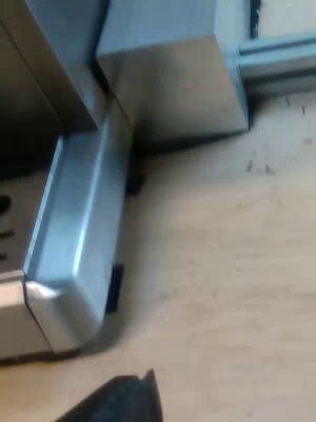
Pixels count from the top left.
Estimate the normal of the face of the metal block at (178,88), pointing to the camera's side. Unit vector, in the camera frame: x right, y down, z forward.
x=-0.04, y=0.73, z=-0.69
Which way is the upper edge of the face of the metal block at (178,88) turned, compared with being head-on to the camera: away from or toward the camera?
toward the camera
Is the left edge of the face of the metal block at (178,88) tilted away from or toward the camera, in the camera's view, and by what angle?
away from the camera by 3°
